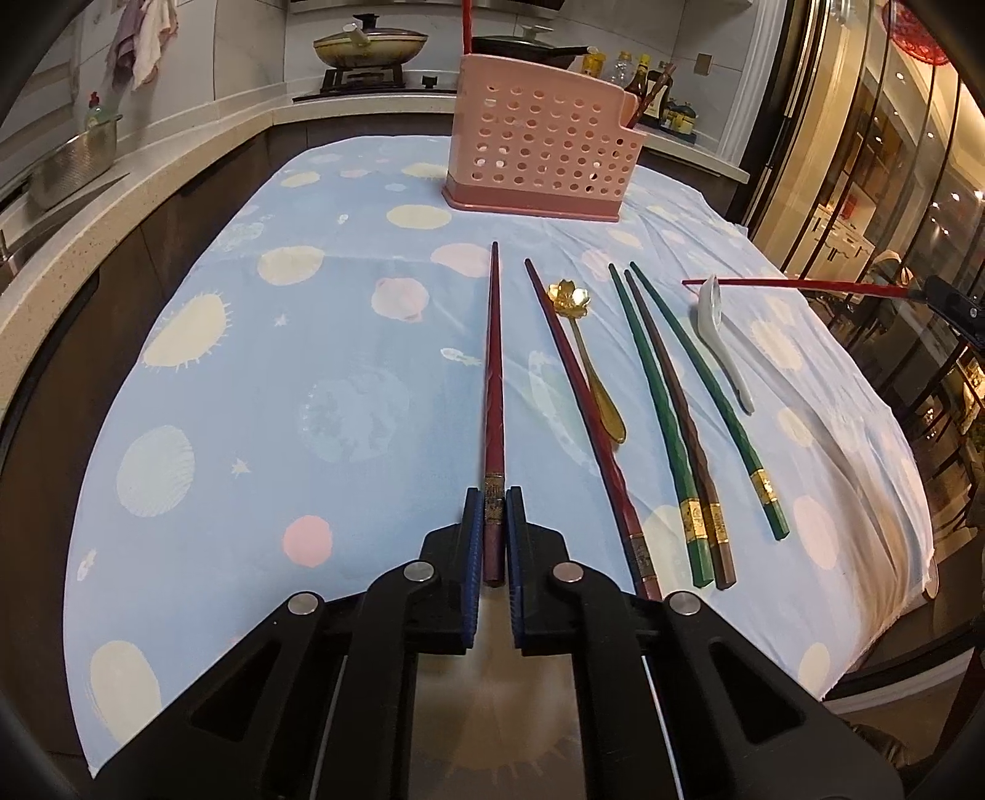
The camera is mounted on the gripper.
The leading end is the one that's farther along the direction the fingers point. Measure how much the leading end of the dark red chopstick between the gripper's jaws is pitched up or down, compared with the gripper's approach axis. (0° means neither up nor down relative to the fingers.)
31° up
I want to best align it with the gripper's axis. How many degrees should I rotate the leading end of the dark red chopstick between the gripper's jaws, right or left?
Turn it 1° left
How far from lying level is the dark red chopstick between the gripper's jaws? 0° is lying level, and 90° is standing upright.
4°
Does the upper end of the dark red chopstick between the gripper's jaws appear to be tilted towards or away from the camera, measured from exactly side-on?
Away
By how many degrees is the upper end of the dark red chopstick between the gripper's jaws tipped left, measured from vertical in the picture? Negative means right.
0
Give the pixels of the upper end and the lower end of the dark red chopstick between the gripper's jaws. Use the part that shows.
[494, 242] and [493, 588]
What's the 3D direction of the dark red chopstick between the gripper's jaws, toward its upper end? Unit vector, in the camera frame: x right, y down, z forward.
x=0.01, y=-0.73, z=0.69
